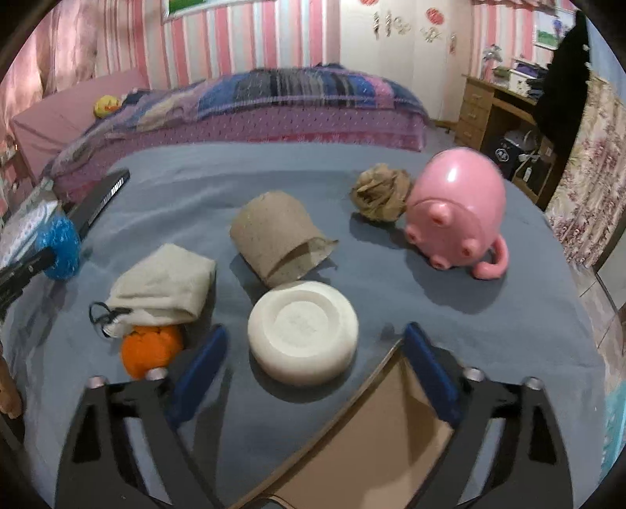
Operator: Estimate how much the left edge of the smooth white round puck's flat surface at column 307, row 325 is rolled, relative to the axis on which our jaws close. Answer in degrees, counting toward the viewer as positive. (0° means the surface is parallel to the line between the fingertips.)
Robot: -2
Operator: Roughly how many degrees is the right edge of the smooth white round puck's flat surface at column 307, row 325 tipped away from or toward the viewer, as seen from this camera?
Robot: 3° toward
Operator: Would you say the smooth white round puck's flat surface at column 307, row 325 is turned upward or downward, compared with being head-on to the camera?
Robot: up
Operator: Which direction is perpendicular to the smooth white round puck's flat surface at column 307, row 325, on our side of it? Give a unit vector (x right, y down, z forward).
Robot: (-0.03, -0.66, -0.75)
